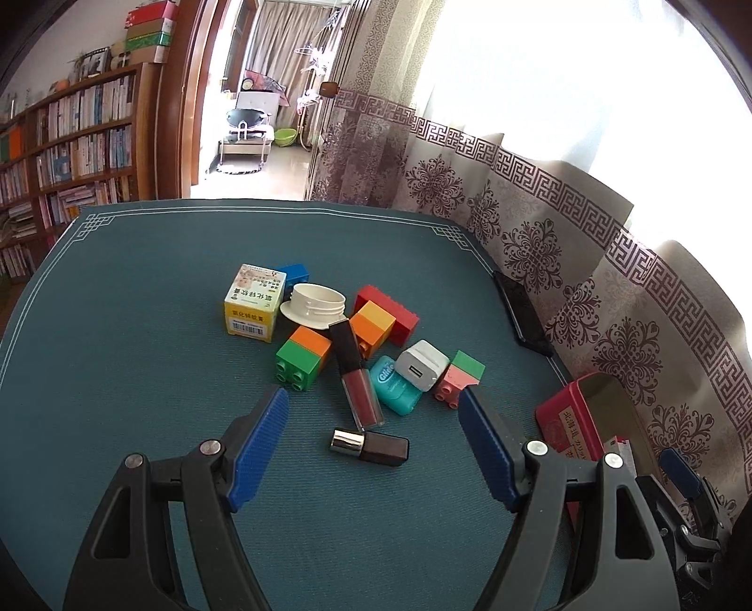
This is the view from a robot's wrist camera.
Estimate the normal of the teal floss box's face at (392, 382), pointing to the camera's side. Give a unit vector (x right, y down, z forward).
(0.29, -0.67, -0.69)
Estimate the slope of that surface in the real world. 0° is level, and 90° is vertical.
3°
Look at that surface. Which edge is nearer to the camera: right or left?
left
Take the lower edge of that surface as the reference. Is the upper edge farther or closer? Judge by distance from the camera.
farther
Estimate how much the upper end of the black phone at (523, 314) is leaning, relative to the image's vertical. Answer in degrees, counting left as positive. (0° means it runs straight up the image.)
26
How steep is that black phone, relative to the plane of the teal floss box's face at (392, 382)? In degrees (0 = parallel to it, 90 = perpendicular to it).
3°
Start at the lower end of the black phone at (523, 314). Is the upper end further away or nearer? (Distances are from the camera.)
further away
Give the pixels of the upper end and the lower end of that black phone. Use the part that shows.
(499, 268) and (544, 361)
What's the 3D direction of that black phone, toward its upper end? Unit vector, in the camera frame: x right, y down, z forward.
(-0.02, -0.69, 0.73)
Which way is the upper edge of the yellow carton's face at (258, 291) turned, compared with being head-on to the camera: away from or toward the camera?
away
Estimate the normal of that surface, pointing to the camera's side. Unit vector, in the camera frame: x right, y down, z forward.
(0.32, -0.65, -0.69)
